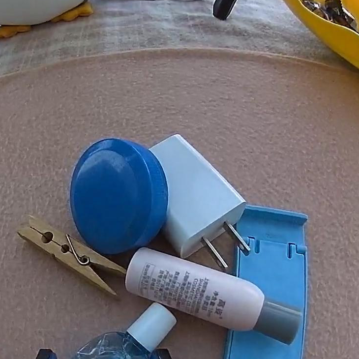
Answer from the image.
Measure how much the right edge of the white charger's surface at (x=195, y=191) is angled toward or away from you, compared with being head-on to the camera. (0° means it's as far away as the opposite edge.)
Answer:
5° away from me
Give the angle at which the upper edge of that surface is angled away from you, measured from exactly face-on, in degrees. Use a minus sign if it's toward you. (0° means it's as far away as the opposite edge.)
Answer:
32
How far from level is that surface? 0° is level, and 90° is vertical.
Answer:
1°
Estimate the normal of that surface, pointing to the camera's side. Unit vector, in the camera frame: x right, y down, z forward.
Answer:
[0.03, -0.56, -0.83]
